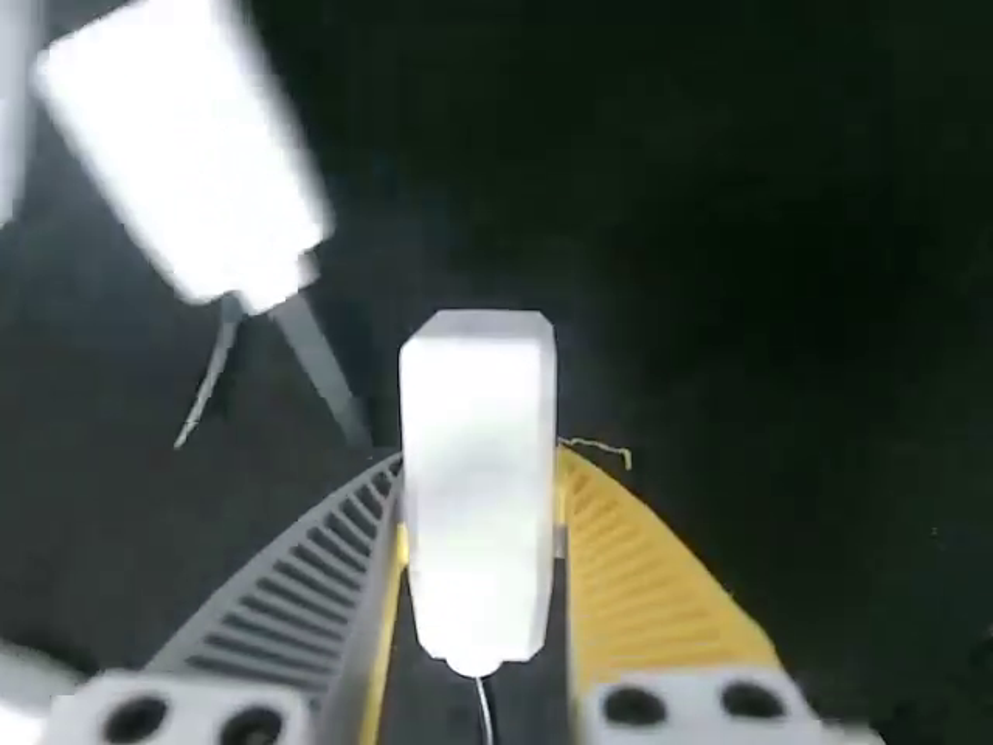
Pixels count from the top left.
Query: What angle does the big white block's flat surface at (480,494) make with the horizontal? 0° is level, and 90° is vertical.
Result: 10 degrees
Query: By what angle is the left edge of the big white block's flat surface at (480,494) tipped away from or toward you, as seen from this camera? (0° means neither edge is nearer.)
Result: away from me by 7 degrees
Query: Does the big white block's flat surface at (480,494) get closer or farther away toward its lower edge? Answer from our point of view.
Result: farther away
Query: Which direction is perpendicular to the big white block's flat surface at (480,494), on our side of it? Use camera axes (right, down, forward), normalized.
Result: (-0.08, 0.29, -0.95)
